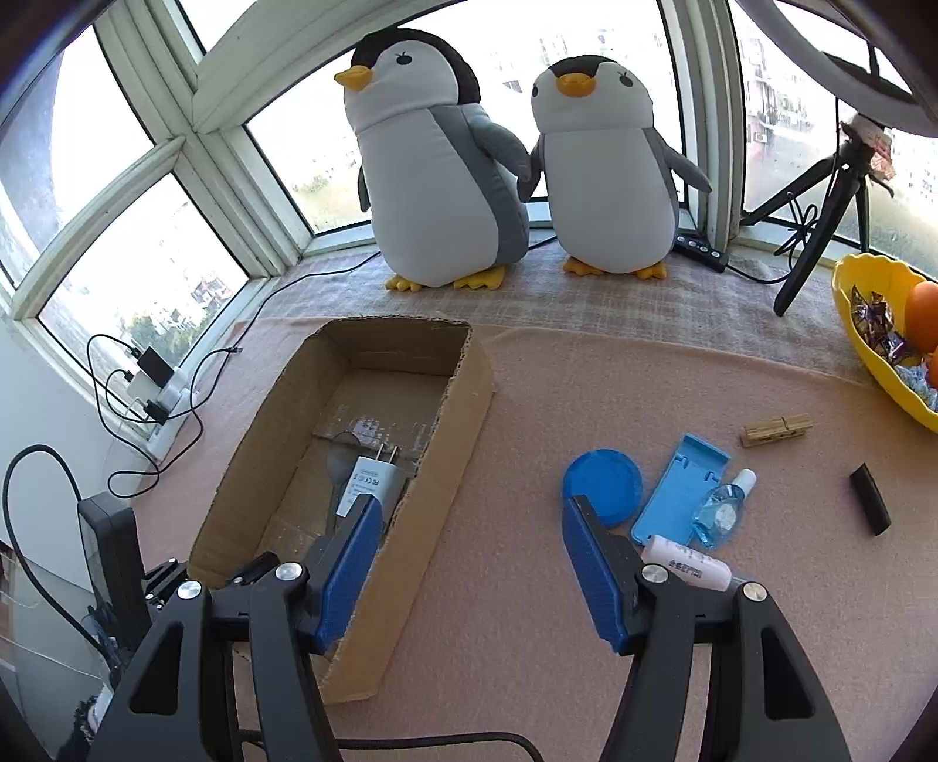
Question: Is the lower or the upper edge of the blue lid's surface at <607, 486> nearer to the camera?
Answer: the lower edge

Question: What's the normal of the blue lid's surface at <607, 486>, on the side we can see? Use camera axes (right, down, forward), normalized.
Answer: x=-0.31, y=-0.60, z=-0.74

